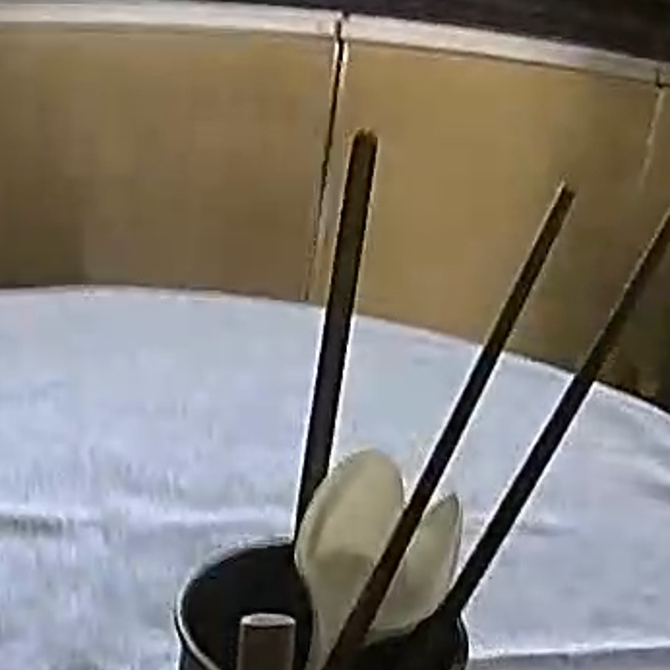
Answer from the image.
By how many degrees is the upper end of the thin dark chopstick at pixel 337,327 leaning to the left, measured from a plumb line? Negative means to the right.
0
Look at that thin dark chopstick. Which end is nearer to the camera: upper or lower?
The lower end.
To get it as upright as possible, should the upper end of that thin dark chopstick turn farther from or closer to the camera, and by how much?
Turn it 33 degrees closer to the camera.
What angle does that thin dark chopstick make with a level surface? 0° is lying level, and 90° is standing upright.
57 degrees.
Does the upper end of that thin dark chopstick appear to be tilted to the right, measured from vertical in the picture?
Yep.
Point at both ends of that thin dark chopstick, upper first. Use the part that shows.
366,129 and 306,526
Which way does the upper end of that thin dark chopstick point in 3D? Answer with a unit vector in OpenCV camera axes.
(0.15, -0.97, 0.18)
